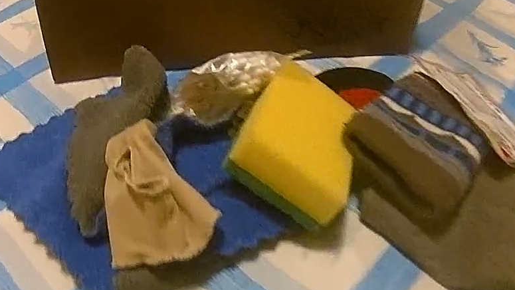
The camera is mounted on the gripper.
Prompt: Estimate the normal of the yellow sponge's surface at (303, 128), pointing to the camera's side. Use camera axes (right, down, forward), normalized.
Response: x=0.53, y=-0.60, z=-0.60

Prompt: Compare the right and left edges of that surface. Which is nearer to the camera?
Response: The left edge

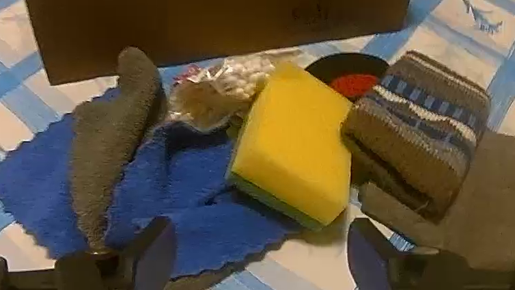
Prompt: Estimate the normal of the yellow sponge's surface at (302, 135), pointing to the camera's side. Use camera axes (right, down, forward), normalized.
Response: x=0.48, y=-0.58, z=-0.66

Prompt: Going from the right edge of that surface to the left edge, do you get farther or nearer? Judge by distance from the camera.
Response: Nearer

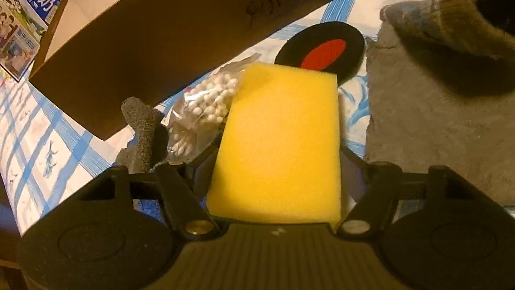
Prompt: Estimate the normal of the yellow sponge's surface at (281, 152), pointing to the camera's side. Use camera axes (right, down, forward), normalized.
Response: x=0.02, y=-0.49, z=-0.87

